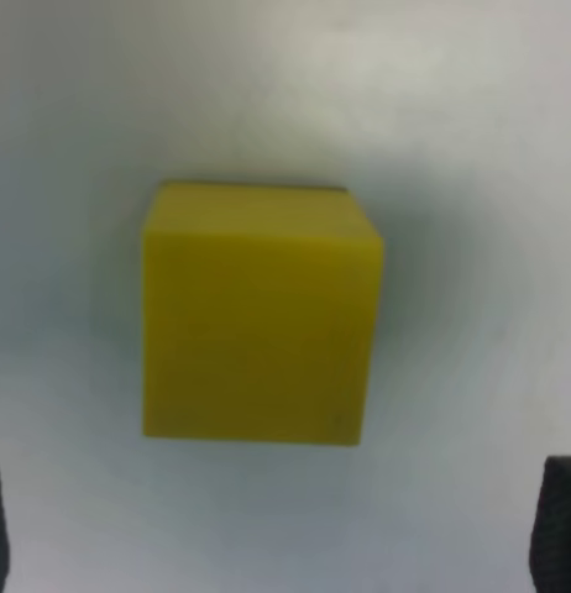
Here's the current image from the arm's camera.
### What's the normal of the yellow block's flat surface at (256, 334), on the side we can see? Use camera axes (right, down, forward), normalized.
x=0.11, y=0.38, z=-0.92

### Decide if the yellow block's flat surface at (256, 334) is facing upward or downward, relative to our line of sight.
down

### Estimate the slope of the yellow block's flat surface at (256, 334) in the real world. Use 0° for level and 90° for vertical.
3°

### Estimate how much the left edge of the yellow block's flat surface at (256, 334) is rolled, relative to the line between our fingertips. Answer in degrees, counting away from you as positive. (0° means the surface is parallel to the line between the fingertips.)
-4

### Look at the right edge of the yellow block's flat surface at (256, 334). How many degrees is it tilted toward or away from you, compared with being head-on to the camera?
away by 5°

